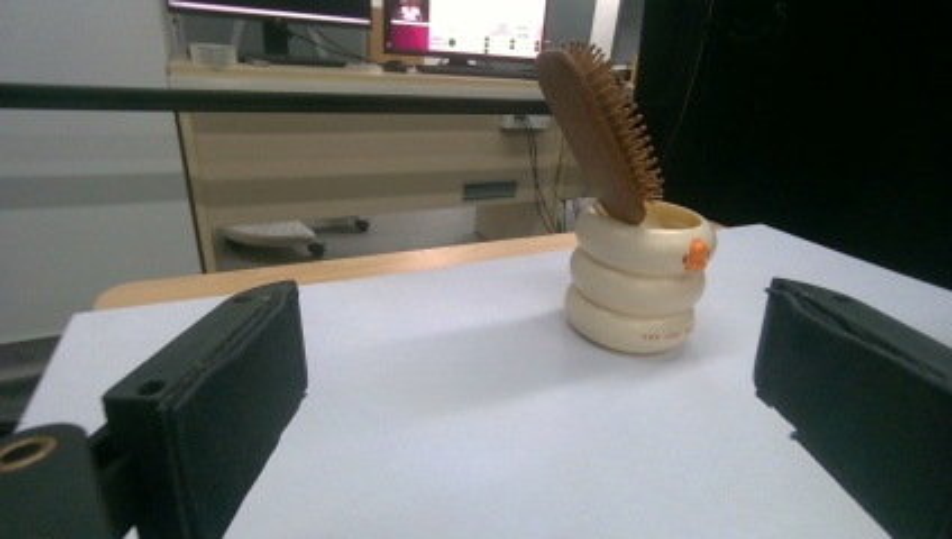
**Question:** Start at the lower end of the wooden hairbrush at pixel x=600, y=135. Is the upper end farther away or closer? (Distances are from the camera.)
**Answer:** Closer.

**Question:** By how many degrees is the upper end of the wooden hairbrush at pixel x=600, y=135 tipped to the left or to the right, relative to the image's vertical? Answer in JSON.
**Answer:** {"direction": "left", "degrees": 23}

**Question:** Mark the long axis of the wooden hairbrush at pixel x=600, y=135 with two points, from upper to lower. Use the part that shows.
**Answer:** x=560, y=41 and x=638, y=223

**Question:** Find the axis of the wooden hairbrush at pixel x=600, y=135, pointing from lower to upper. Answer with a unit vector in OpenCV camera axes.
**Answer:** [-0.48, -0.80, -0.37]

